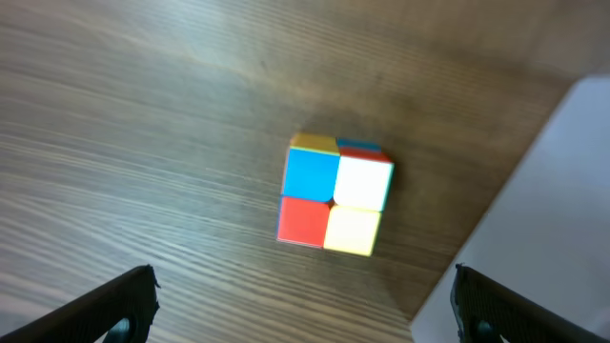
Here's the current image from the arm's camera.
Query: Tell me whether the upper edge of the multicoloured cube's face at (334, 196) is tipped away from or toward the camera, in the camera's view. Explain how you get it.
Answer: Normal (right, down, forward): [-0.08, 0.25, -0.96]
Result: Toward
